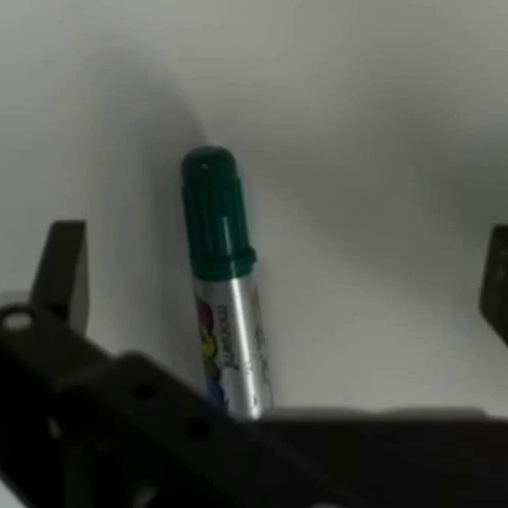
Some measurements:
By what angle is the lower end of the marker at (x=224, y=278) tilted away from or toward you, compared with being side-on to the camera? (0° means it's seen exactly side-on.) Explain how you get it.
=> Ends: lower (x=246, y=419); upper (x=204, y=146)
Axis, upper to lower (right, down, forward): (0.13, 0.93, 0.33)
Result: 22° away
